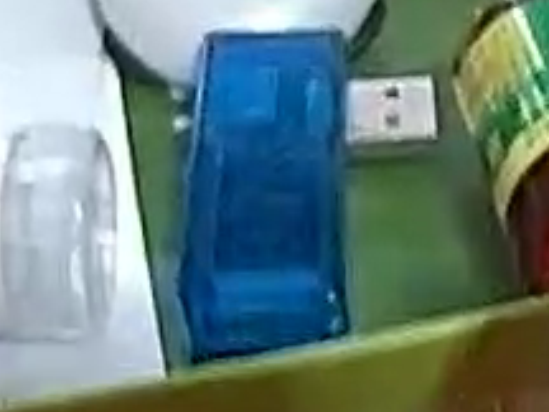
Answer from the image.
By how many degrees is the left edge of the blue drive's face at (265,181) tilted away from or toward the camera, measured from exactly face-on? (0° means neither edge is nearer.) away from the camera by 6°
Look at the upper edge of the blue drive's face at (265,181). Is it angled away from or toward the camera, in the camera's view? away from the camera
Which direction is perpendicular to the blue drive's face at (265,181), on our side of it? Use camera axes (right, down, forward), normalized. (-0.07, -0.66, -0.75)
